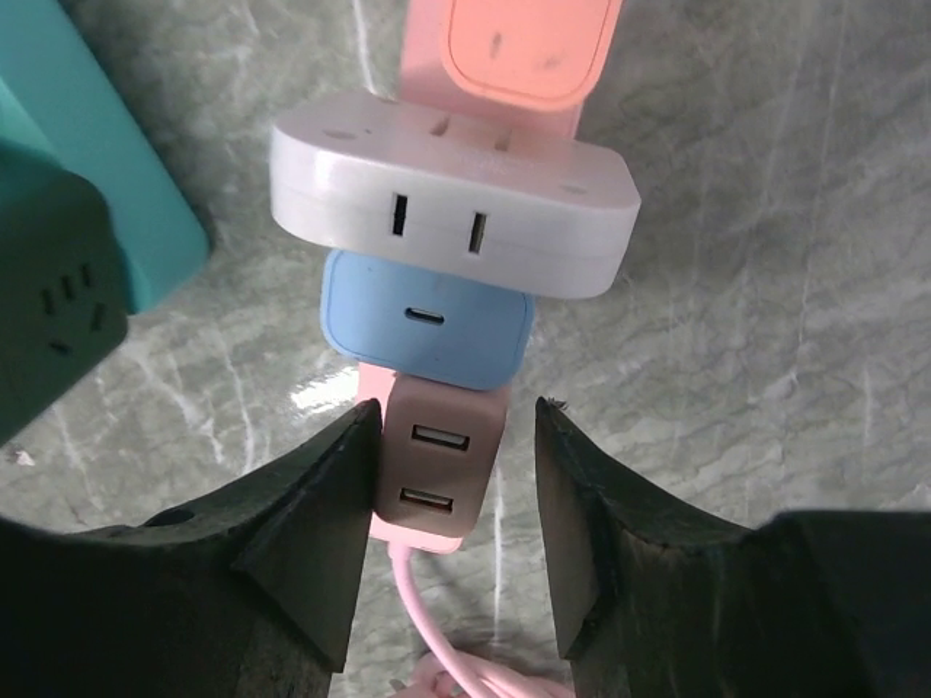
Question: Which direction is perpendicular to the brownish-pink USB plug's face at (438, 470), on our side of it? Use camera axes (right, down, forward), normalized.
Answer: (-0.08, 0.41, -0.91)

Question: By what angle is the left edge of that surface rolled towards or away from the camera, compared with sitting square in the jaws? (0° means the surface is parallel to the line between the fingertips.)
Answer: 3° away

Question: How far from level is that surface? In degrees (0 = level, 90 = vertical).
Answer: 5°

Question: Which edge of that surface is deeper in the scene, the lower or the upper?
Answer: Lower

